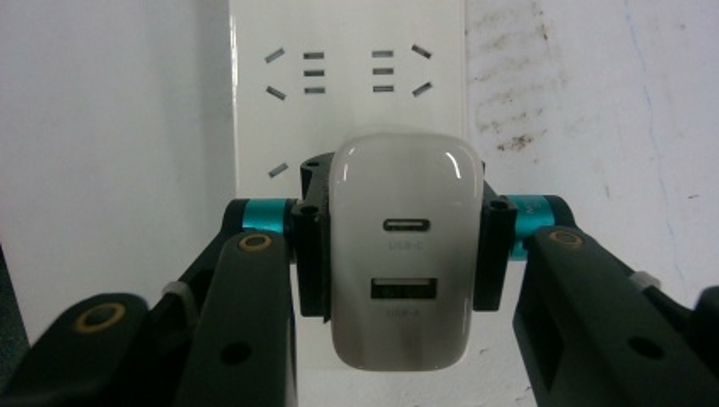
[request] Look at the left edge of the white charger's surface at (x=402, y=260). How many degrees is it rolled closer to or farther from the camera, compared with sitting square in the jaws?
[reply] Farther by 3 degrees.
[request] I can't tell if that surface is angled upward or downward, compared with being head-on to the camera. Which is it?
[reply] Down.
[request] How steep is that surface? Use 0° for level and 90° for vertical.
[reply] 9 degrees.
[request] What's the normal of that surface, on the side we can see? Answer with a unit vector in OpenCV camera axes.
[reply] [-0.04, 0.19, -0.98]
